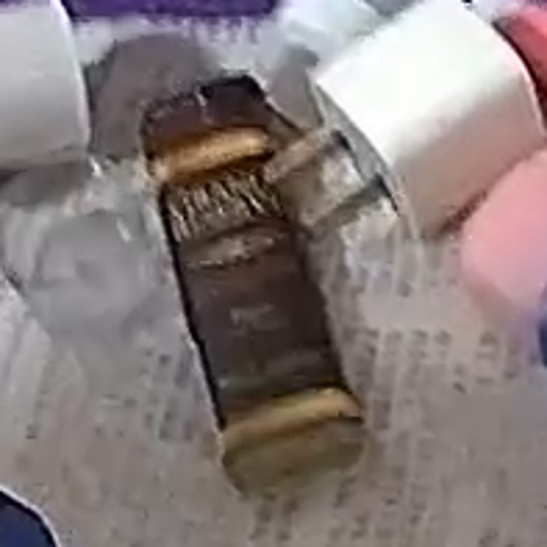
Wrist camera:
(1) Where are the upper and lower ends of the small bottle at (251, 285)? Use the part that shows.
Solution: (199, 82) and (310, 486)
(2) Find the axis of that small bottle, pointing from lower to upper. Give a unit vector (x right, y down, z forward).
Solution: x=-0.22, y=-0.77, z=0.60
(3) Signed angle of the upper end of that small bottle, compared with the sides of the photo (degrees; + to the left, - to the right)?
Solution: 15
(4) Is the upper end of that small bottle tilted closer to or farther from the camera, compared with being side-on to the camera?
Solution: Farther
